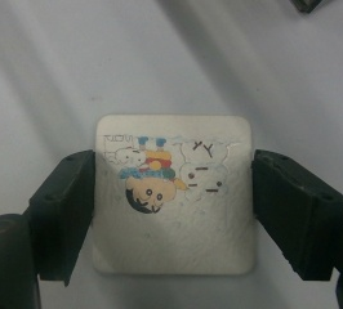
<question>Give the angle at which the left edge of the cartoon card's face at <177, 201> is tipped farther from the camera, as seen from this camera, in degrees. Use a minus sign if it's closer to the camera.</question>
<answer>-5</answer>
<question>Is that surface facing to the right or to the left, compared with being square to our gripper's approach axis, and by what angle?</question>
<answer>to the left by 1 degree</answer>
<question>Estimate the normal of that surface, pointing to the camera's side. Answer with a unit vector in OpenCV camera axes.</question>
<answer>[0.07, -0.10, -0.99]</answer>
